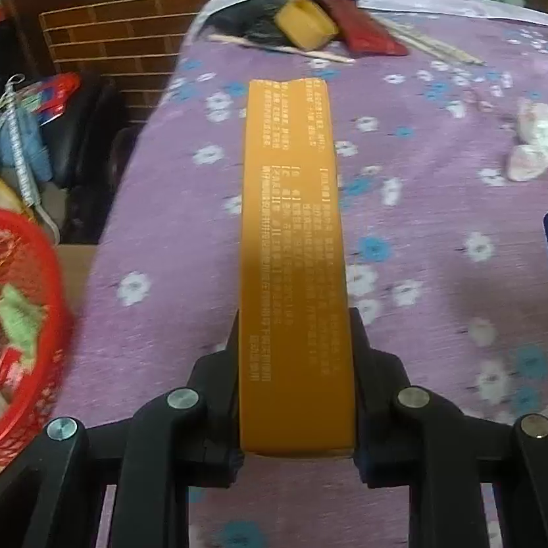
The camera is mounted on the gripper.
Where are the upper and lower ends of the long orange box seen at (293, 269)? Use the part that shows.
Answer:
(287, 79) and (301, 458)
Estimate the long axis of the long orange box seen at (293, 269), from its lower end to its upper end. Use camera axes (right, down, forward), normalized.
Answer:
x=-0.01, y=-0.95, z=0.32
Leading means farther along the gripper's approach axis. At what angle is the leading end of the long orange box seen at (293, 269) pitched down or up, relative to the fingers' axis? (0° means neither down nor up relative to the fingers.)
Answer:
Up by 48 degrees
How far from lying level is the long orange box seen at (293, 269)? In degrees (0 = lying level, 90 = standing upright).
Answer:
14 degrees
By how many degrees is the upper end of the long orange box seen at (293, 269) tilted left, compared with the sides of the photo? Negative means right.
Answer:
2
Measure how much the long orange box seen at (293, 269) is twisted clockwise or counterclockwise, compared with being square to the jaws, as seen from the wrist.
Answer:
Counterclockwise by 3 degrees
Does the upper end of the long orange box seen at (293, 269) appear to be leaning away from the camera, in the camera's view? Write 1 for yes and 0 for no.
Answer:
1
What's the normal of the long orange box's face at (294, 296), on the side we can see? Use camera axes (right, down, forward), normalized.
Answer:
x=0.05, y=-0.32, z=-0.95
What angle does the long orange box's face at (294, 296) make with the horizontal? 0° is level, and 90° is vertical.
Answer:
15 degrees
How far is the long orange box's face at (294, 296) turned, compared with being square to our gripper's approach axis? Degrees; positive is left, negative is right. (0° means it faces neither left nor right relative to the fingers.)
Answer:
-7
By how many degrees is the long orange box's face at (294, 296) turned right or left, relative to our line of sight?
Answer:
Right by 6 degrees
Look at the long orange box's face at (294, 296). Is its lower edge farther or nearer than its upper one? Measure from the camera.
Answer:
Nearer
